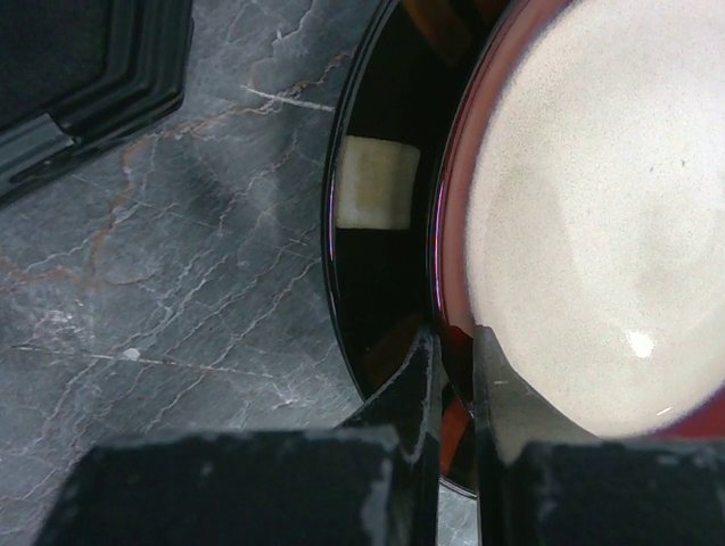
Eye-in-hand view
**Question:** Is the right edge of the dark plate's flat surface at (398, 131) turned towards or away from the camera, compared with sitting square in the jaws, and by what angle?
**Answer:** 26° away from the camera

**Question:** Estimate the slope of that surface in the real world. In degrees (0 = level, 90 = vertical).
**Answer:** 5°

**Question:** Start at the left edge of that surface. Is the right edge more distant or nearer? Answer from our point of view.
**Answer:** More distant

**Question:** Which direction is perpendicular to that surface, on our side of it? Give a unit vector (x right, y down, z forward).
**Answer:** (0.25, 0.28, -0.93)

